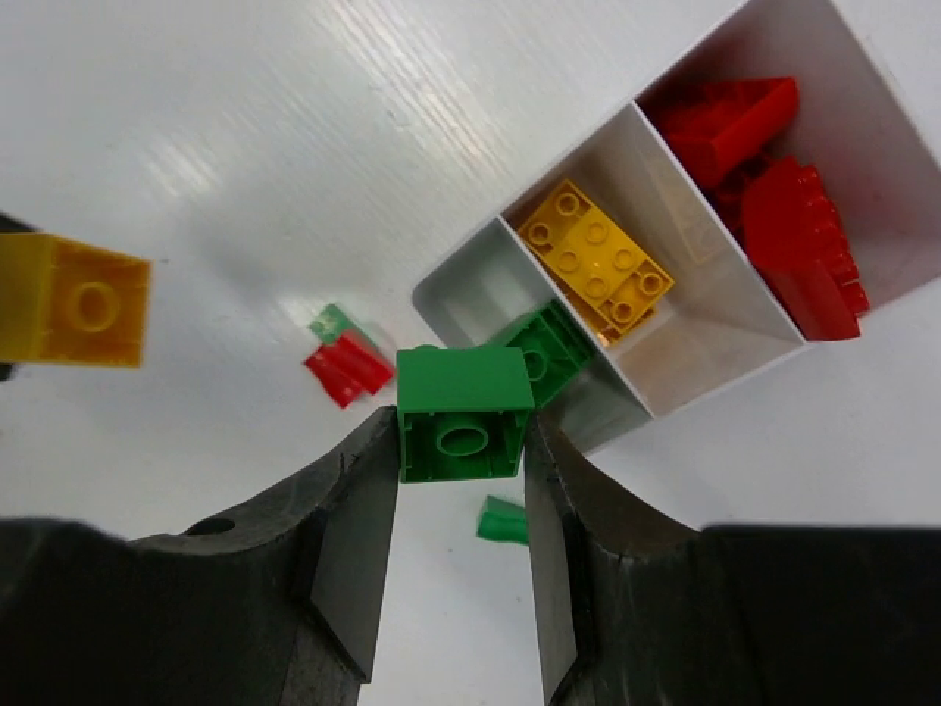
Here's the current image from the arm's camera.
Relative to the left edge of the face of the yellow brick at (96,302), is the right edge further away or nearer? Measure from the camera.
further away

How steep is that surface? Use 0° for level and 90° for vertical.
75°

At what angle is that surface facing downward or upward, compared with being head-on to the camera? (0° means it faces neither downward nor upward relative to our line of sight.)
0°

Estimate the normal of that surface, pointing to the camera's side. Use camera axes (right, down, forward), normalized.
x=0.95, y=0.04, z=-0.30

